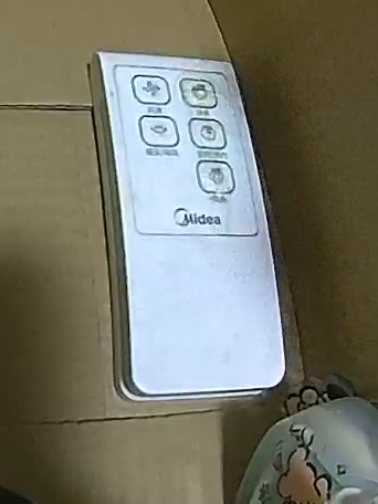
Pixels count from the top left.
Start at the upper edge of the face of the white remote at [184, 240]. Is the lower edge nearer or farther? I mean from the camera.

Nearer.

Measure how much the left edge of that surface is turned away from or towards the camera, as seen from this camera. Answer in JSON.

{"direction": "towards", "degrees": 23}

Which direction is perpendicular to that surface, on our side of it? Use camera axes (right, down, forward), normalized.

(0.37, -0.35, -0.86)

